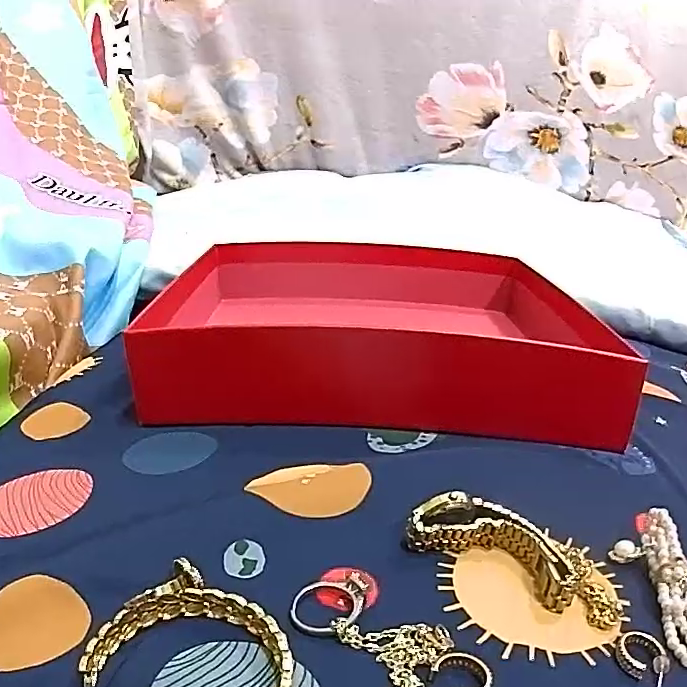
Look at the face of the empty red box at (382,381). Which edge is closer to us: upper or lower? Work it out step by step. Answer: Normal (right, down, forward): x=0.01, y=0.33, z=-0.94
Result: The upper edge
